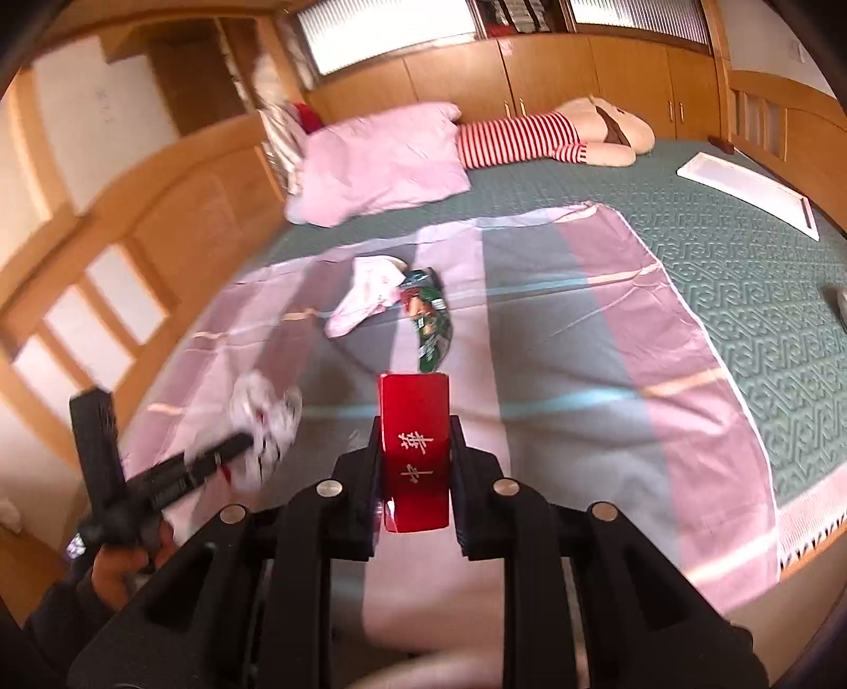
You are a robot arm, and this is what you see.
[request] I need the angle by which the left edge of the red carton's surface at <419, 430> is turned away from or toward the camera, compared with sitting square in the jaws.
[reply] toward by 4°
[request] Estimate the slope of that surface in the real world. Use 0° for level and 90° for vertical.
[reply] 36°
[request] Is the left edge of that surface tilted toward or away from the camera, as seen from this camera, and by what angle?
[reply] toward by 4°
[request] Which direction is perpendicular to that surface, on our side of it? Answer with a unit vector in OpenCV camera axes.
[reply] [0.08, -0.26, -0.96]
